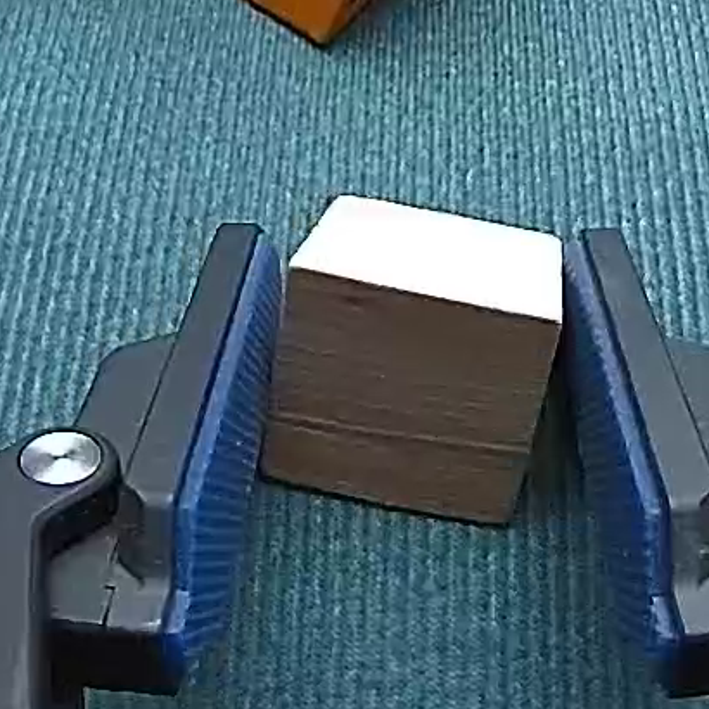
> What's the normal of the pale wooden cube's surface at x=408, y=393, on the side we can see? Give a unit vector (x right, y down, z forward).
(-0.19, 0.48, -0.85)
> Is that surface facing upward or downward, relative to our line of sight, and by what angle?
Down by 31°
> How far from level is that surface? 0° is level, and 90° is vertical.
49°
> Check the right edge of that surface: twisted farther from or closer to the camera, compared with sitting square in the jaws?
Closer
